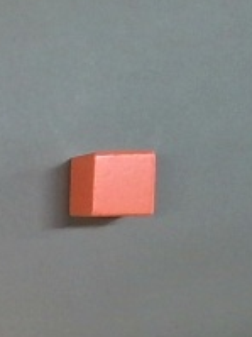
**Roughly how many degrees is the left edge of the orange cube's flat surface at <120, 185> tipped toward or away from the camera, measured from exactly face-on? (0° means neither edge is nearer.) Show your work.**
Normal (right, down, forward): x=0.39, y=-0.13, z=-0.91
Result: 23 degrees toward the camera.

